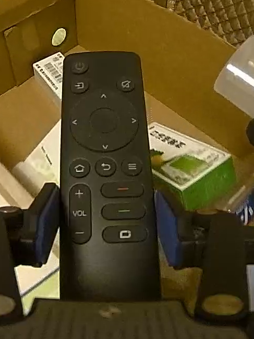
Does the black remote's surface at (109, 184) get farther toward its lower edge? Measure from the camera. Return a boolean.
False
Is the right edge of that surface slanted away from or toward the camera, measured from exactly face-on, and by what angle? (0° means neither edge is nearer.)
0 deg
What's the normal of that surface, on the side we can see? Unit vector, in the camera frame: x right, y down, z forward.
[0.04, -0.39, -0.92]
